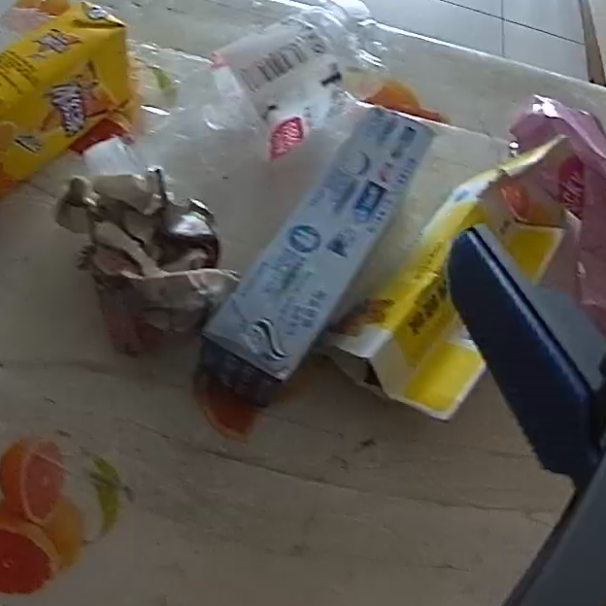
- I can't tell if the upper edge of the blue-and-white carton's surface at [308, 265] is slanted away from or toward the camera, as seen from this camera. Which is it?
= Away from the camera.
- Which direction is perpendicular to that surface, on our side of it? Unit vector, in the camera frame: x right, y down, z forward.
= x=0.15, y=-0.39, z=-0.91
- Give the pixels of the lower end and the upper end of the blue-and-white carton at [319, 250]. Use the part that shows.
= [222, 382] and [408, 113]
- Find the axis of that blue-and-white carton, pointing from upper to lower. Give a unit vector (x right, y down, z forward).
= x=-0.51, y=0.76, z=-0.41
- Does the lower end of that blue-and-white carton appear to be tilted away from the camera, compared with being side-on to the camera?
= No.
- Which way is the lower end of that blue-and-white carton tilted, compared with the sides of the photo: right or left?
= Left.
